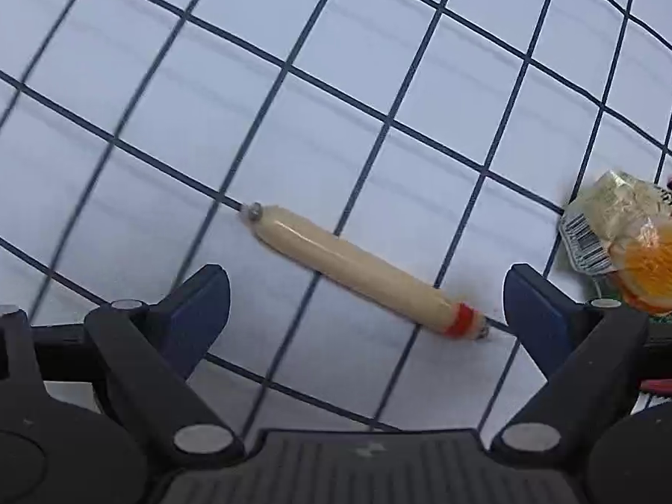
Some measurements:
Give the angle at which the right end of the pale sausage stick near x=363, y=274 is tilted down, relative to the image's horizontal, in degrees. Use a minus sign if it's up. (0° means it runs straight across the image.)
28

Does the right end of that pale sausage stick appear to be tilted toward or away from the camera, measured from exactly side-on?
away

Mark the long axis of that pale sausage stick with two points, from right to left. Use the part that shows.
x=485, y=336 and x=243, y=207

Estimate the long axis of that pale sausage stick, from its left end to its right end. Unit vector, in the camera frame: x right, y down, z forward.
[0.86, 0.48, 0.18]

